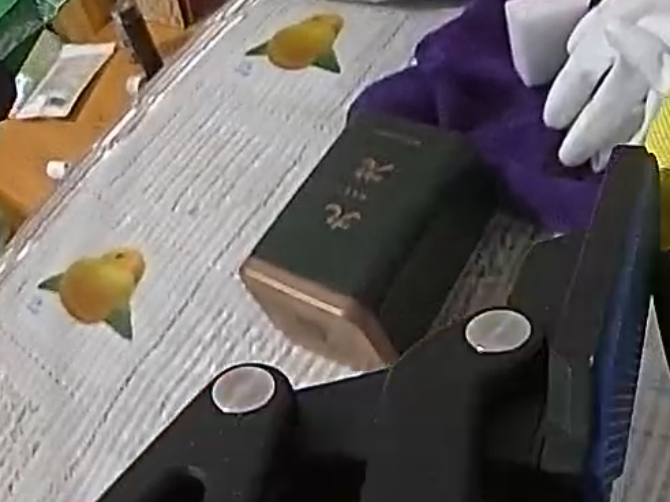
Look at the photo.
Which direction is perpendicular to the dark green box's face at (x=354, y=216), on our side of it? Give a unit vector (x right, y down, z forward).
[-0.33, -0.59, -0.73]
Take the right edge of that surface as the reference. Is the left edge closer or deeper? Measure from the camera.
deeper
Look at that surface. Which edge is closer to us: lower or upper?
lower
